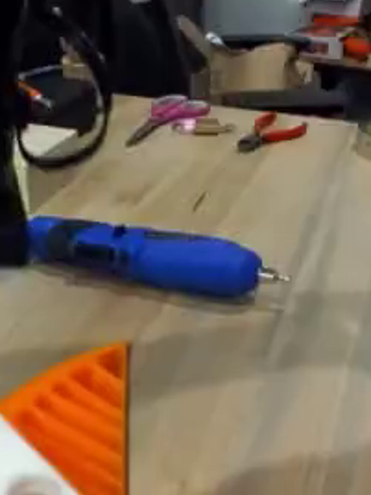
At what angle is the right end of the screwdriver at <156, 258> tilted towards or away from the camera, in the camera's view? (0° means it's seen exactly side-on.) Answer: 19 degrees towards
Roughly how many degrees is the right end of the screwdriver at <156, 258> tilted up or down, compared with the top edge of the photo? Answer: 11 degrees down
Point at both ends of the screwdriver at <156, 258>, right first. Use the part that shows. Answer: <288, 282> and <27, 234>
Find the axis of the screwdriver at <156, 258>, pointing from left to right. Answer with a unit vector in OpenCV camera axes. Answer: [0.95, 0.17, -0.28]
